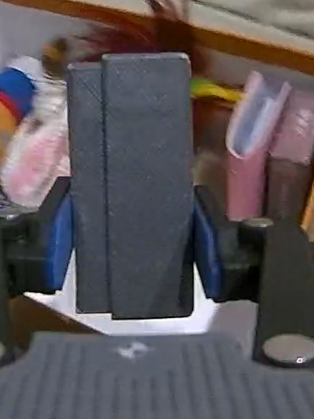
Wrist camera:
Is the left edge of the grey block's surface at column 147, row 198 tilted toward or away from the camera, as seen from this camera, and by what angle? Away from the camera by 2 degrees
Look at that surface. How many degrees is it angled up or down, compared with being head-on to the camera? Down by 3 degrees
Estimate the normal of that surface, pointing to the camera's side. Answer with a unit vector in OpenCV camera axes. [-0.02, 0.07, -1.00]
